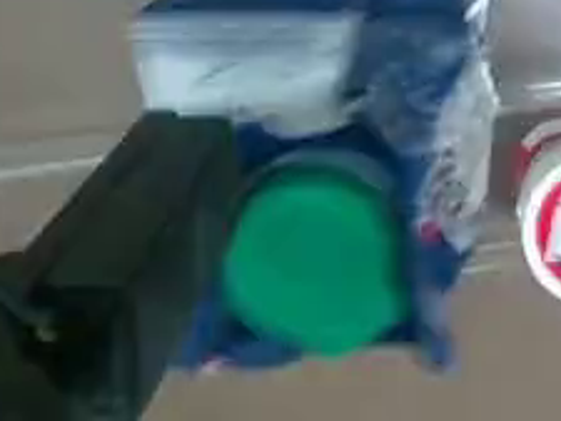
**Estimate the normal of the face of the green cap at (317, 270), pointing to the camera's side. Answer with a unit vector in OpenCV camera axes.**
[-0.18, 0.49, -0.85]

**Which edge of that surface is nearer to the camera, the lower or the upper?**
upper

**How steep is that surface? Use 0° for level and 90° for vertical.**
12 deg

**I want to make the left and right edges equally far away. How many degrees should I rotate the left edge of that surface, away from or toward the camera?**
turn it toward the camera by 10 deg

